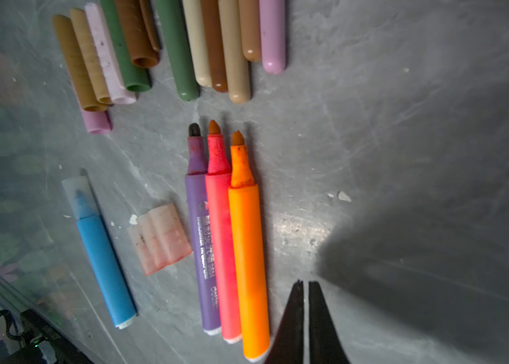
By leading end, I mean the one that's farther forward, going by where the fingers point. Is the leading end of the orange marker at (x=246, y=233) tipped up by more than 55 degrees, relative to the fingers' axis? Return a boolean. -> True
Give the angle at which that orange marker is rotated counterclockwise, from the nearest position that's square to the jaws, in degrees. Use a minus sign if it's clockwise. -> 2
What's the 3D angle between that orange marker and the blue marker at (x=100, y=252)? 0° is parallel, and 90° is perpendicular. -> 19 degrees
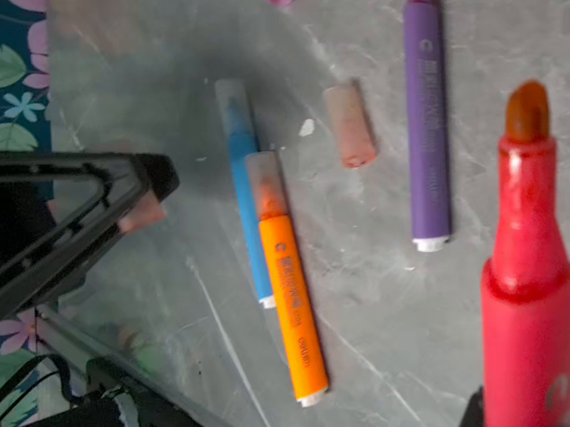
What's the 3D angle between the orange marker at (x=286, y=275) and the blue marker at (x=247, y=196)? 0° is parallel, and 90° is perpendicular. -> 3 degrees
